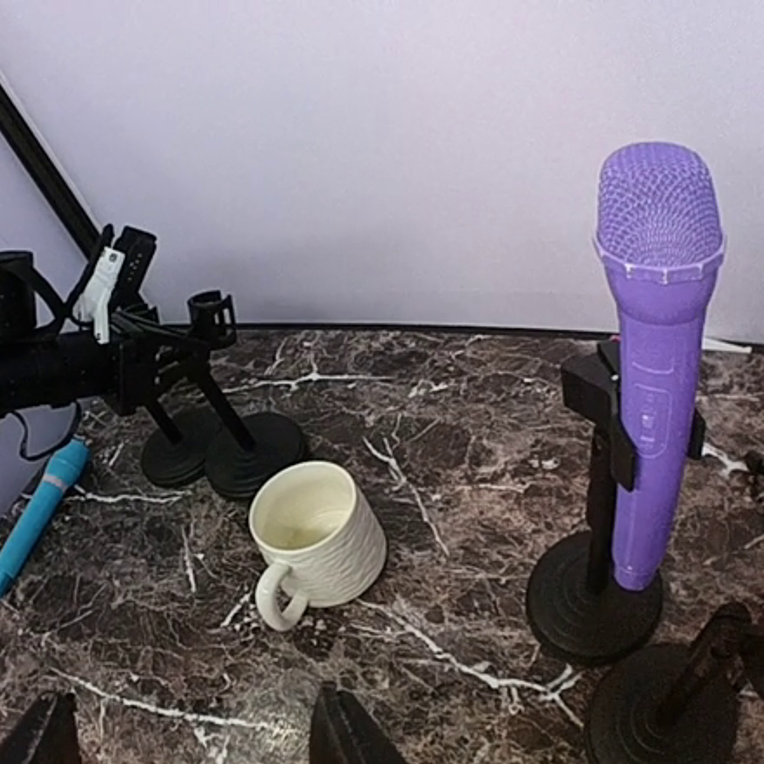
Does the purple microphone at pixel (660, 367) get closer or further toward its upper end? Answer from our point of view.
closer

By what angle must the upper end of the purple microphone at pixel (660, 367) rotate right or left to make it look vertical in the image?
0°

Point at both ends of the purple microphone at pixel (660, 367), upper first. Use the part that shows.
(642, 143) and (640, 591)

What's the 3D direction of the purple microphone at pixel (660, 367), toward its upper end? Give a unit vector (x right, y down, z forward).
[-0.30, -0.73, -0.61]

